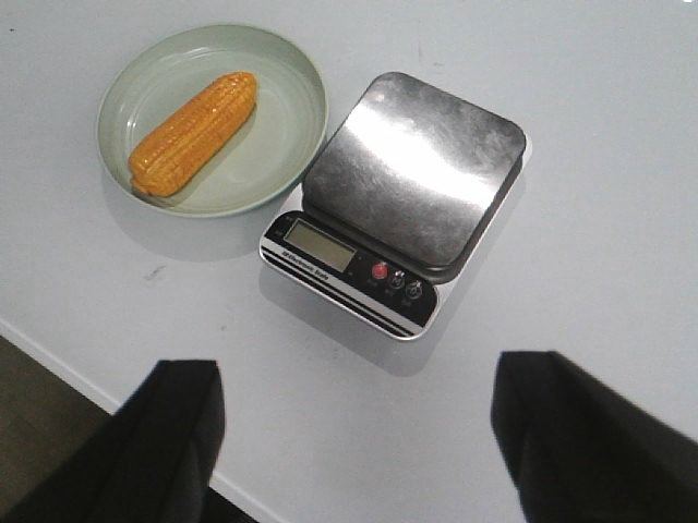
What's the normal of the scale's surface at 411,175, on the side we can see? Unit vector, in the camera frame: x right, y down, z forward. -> x=-0.05, y=-0.37, z=-0.93
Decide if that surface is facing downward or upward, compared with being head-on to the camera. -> Up.
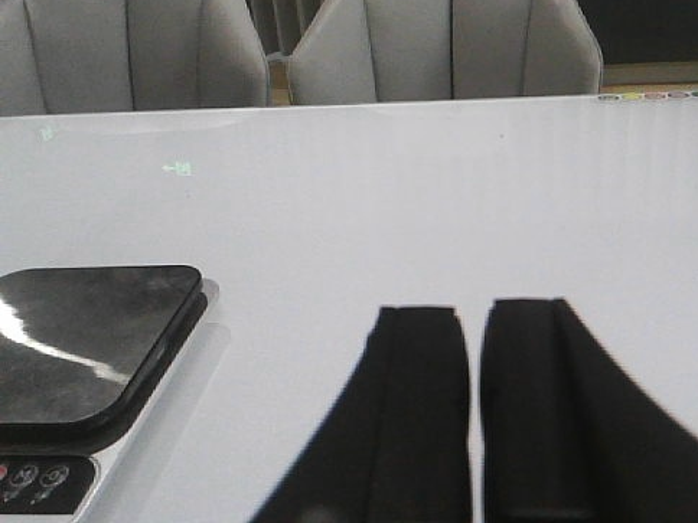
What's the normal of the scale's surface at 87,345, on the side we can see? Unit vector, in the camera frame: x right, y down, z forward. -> x=-0.11, y=-0.86, z=-0.50
